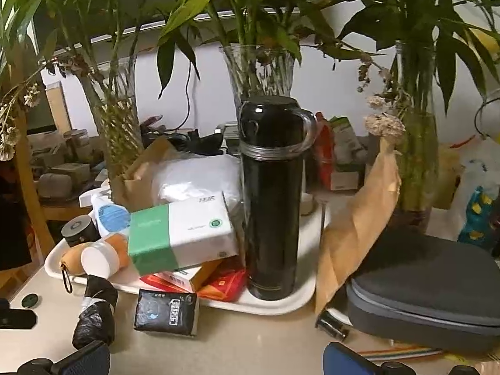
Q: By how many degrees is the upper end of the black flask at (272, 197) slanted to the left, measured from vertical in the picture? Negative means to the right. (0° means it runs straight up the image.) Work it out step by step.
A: Ends: upper (271, 95); lower (270, 300)
Result: 0
